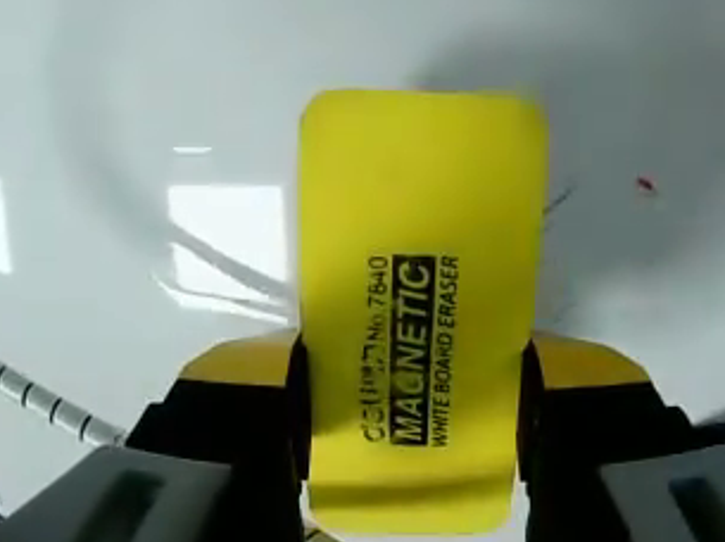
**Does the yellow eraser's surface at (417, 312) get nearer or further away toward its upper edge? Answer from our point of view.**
Nearer.

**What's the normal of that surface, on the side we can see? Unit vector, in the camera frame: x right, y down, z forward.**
[-0.09, 0.23, -0.97]

